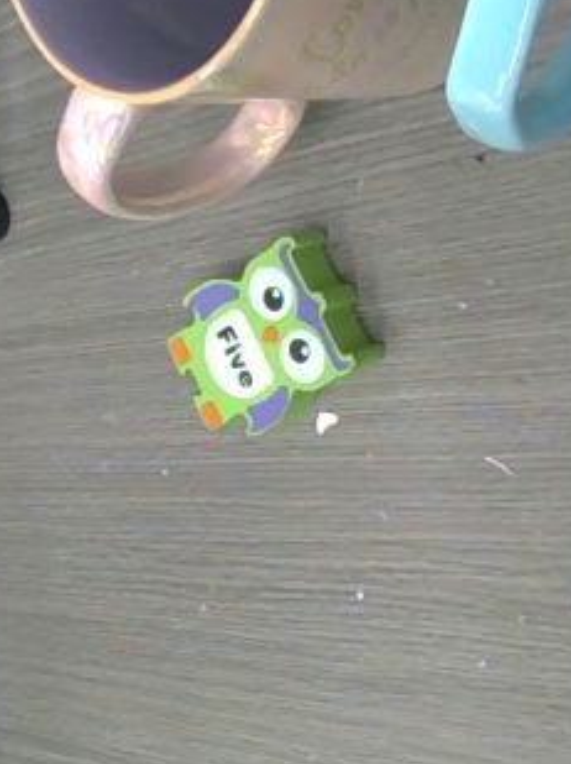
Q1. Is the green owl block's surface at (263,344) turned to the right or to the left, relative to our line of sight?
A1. To the left.

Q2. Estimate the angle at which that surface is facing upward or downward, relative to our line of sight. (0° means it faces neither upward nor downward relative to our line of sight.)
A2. Downward by 13 degrees.

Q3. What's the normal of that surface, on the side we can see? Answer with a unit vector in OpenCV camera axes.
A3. (-0.58, 0.20, -0.79)

